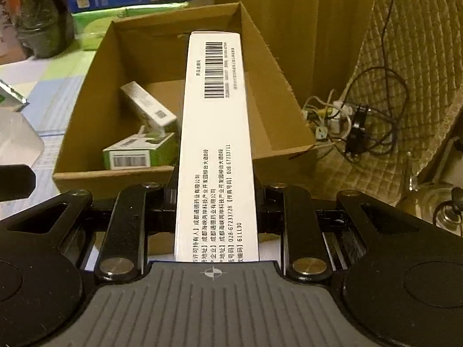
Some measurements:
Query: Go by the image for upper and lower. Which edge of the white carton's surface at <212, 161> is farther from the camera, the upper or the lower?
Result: Upper
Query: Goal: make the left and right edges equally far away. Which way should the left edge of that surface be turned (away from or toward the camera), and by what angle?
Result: 0 deg
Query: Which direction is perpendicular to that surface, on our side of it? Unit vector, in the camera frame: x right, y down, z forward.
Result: [0.04, -0.51, -0.86]
